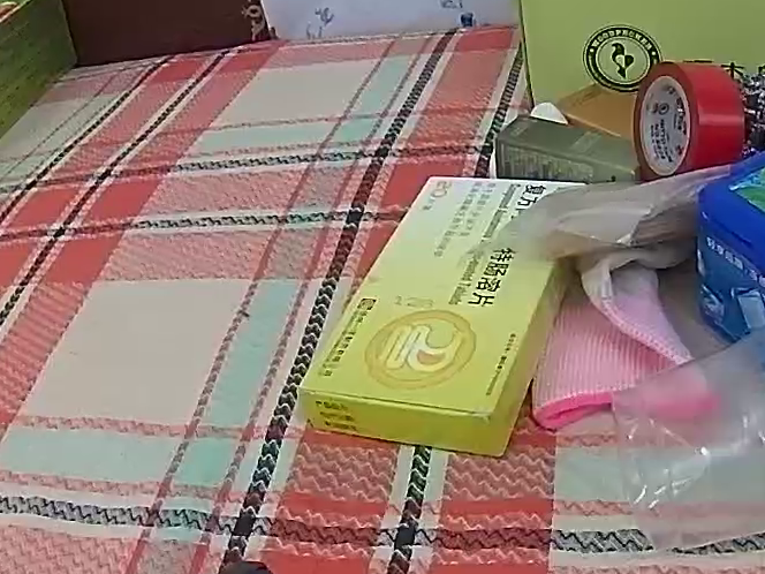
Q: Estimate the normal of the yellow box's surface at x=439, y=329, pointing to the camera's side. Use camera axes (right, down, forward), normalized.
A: [-0.25, -0.75, -0.61]
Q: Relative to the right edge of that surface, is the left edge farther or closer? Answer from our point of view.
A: Farther
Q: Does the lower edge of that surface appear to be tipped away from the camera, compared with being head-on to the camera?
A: Nope
